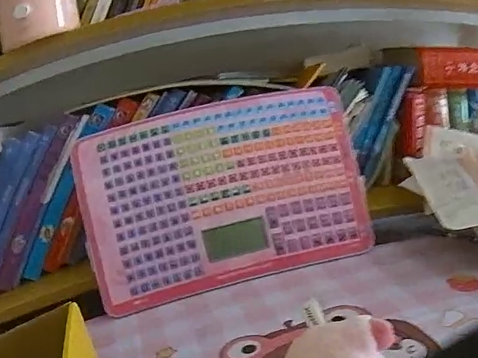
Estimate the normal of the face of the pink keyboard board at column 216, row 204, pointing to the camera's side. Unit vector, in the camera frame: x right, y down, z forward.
(0.11, -0.24, -0.96)
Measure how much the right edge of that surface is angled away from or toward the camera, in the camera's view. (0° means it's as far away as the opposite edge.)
4° away
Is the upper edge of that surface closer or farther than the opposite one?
Farther
